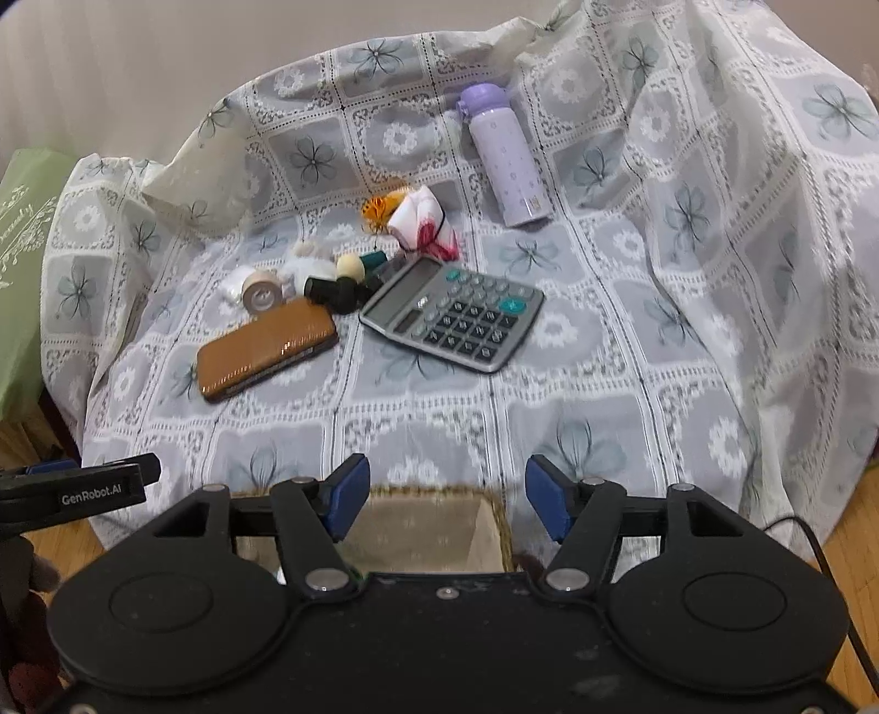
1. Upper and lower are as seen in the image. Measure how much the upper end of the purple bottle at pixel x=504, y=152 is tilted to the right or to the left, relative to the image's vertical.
21 degrees left
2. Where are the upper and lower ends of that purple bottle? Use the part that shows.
x=476, y=84 and x=529, y=221
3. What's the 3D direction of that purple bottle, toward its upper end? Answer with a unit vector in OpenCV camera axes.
(-0.34, -0.91, -0.23)
